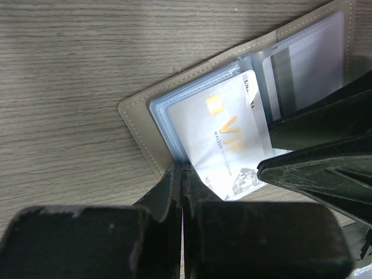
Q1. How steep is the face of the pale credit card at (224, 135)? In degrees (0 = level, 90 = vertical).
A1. 5 degrees

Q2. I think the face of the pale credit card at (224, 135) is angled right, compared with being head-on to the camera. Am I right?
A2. yes

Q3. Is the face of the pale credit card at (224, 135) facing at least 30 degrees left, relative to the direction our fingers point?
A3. no

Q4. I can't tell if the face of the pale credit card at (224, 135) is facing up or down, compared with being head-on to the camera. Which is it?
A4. down

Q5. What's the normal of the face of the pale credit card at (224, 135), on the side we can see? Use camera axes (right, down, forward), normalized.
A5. (0.24, 0.42, -0.88)

